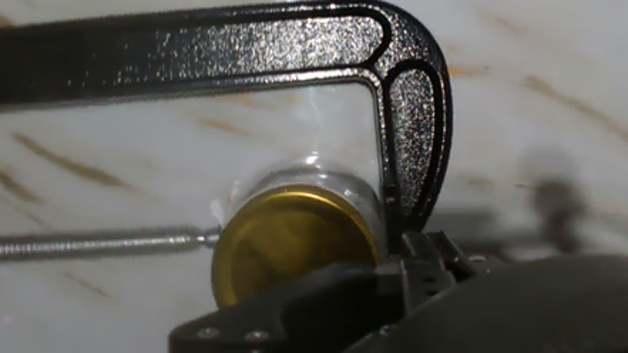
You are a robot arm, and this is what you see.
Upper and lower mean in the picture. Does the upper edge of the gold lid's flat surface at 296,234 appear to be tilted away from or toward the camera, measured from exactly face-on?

toward

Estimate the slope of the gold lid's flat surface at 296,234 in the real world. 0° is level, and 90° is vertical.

4 degrees

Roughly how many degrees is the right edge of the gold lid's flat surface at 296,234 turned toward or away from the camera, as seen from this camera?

5 degrees toward

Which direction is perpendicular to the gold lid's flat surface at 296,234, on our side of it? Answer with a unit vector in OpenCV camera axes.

[-0.07, 0.15, -0.99]

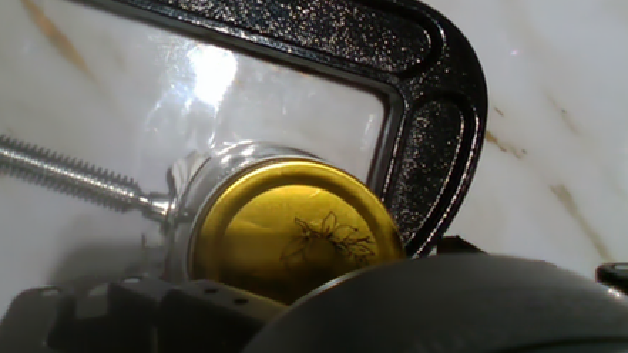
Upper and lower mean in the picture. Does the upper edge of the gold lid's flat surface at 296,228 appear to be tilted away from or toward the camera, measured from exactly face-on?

toward

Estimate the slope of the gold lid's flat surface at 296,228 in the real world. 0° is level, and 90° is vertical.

3 degrees

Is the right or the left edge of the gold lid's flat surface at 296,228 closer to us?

left

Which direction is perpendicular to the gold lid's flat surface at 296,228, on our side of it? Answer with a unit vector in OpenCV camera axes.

[0.22, 0.08, -0.97]

